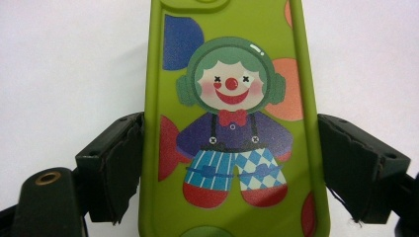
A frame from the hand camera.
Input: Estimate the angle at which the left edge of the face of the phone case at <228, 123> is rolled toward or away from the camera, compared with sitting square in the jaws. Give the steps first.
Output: Normal (right, down, forward): [0.01, -0.22, -0.97]
Line between the fingertips: [1.00, 0.00, 0.00]
Result: 0 degrees
